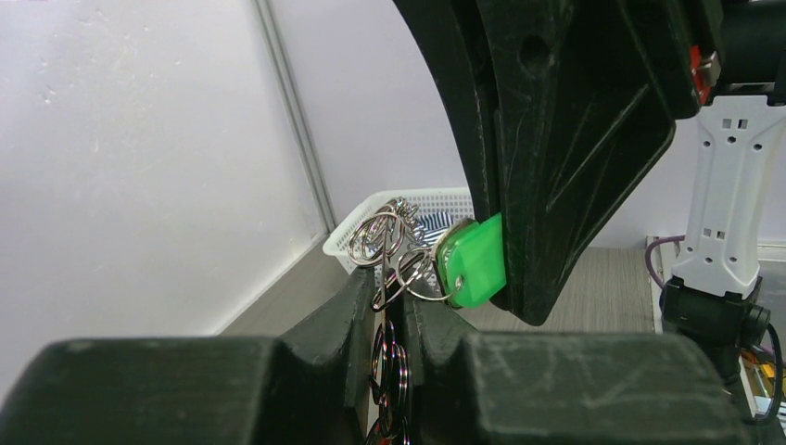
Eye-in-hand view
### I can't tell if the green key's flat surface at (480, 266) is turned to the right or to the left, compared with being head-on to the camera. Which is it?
Right.

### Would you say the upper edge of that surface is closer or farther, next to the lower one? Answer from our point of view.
Closer.

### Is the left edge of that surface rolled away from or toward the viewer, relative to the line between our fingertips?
Toward.

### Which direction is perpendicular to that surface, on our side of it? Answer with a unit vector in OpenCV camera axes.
x=0.63, y=0.08, z=-0.77

